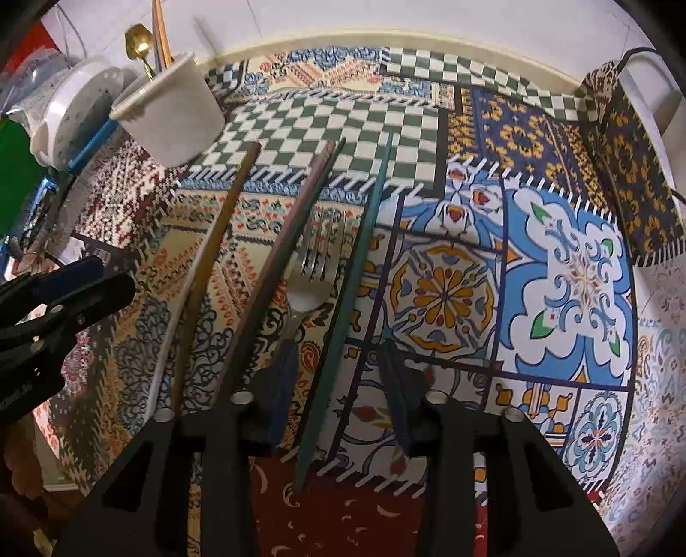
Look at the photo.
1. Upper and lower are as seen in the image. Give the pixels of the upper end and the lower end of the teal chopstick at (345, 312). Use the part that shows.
(391, 132) and (294, 488)
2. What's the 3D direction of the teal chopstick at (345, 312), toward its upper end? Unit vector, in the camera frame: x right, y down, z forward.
[0.26, -0.92, 0.30]
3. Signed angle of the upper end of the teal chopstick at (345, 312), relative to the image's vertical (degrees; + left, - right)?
-15
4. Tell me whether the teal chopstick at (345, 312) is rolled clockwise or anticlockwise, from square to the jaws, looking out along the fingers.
clockwise
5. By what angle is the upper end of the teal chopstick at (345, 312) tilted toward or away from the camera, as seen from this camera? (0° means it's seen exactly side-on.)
away by 18 degrees
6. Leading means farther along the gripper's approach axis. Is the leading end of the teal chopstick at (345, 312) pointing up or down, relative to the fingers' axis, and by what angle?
up by 59 degrees
